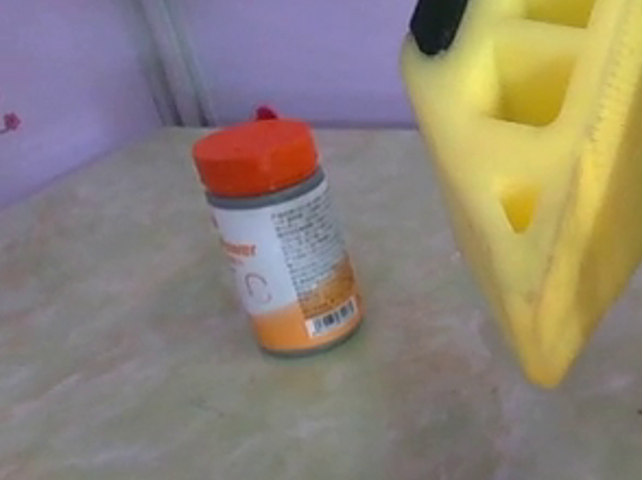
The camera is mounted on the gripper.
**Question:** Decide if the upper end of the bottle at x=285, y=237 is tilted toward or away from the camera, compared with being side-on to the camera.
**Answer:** toward

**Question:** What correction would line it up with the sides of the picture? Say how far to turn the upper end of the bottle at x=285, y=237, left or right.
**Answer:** turn it 16 degrees right

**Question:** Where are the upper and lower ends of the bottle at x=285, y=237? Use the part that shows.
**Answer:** x=251, y=121 and x=317, y=350

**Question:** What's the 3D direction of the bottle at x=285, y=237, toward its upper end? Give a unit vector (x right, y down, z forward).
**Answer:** [-0.22, -0.90, -0.37]

